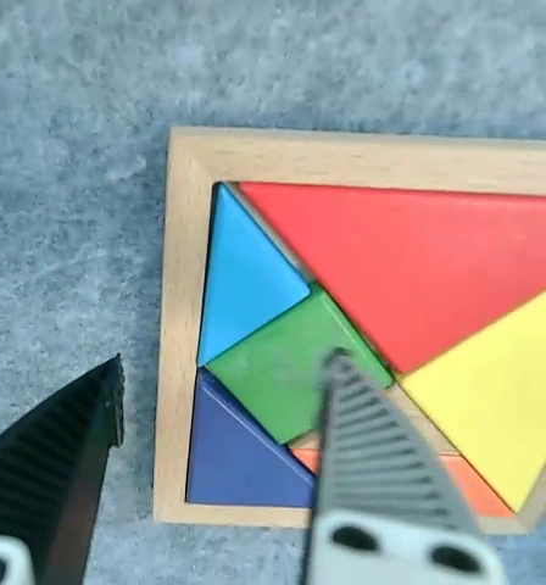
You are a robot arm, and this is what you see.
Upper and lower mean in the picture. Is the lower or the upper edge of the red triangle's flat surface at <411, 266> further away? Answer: Lower
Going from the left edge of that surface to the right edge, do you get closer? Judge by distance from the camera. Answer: No
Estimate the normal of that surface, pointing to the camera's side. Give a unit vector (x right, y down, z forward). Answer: (0.16, 0.46, -0.88)
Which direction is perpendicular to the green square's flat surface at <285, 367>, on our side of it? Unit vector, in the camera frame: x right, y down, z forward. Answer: (0.13, 0.47, -0.87)
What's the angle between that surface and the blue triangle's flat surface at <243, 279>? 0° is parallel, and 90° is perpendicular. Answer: 1°
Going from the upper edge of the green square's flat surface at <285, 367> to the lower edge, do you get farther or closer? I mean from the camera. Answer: Farther
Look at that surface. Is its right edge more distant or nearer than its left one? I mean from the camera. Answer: More distant
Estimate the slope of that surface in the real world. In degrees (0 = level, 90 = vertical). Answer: 1°
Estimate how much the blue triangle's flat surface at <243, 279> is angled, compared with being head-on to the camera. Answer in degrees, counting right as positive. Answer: 6
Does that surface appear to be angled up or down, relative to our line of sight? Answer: Down
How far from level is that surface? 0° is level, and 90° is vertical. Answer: 1°
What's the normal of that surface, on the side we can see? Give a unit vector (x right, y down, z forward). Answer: (0.15, 0.46, -0.87)
